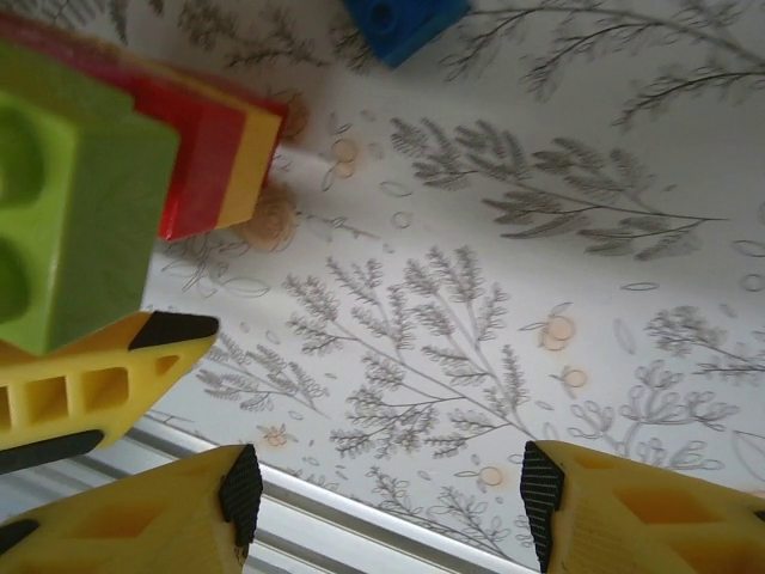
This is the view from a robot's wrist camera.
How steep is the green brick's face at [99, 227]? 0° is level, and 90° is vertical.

90°.

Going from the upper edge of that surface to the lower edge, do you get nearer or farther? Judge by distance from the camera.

Farther.

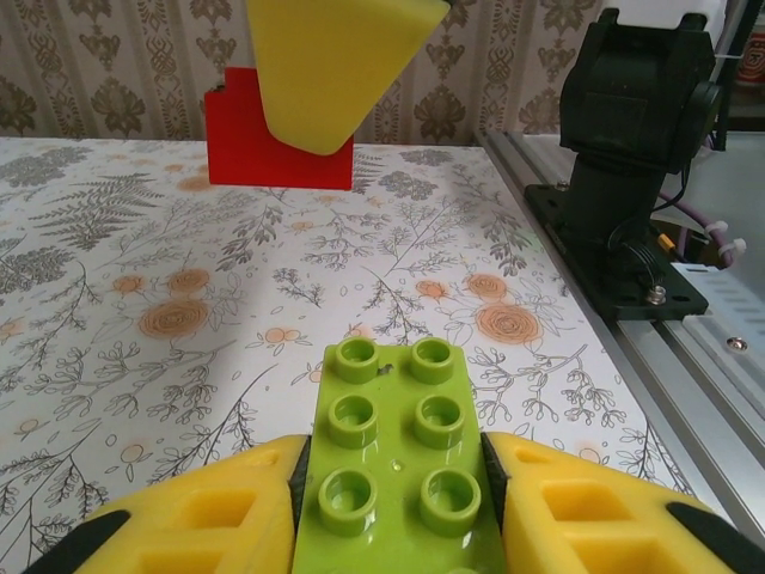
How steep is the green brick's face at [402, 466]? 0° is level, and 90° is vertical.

1°.

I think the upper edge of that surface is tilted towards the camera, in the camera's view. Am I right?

Nope.

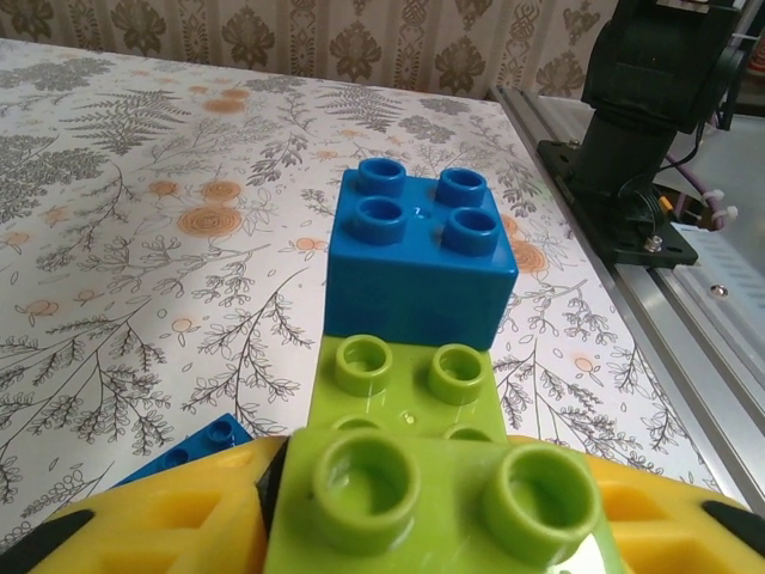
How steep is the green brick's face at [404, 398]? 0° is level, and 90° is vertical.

2°.

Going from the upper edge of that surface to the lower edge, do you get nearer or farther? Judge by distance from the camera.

Nearer.

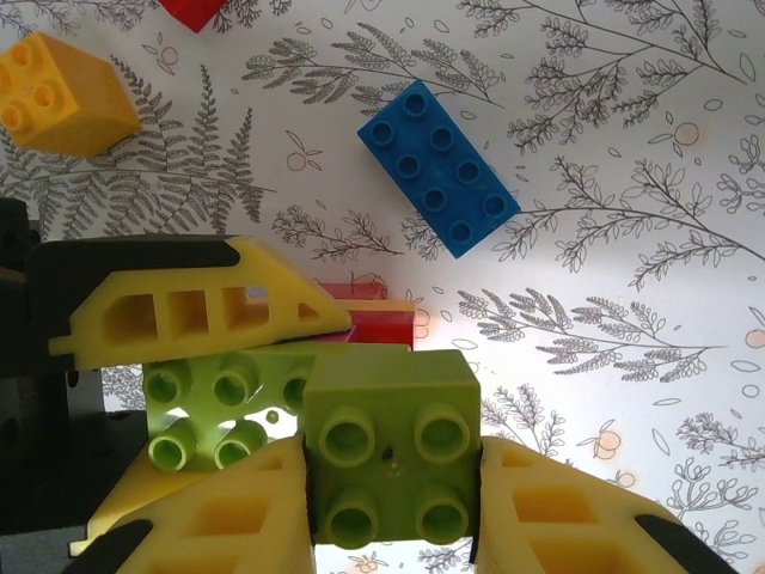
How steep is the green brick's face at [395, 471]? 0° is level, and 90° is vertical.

7°.

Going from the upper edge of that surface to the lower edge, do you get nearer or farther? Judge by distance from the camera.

Farther.

